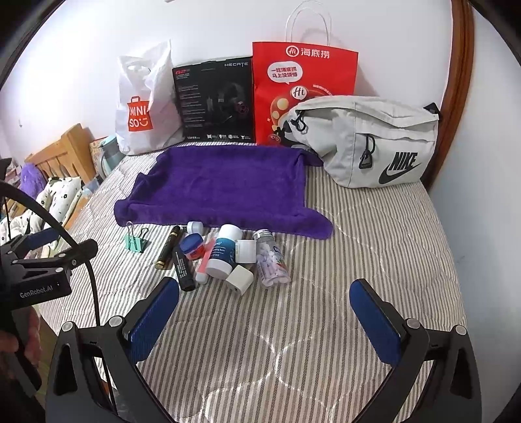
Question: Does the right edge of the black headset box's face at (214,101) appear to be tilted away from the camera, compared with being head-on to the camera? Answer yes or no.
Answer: no

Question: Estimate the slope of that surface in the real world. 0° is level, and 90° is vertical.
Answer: 89°

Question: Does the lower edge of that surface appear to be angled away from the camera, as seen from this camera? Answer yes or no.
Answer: yes

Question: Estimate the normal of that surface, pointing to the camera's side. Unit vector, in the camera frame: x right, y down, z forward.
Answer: x=-0.18, y=0.72, z=-0.67

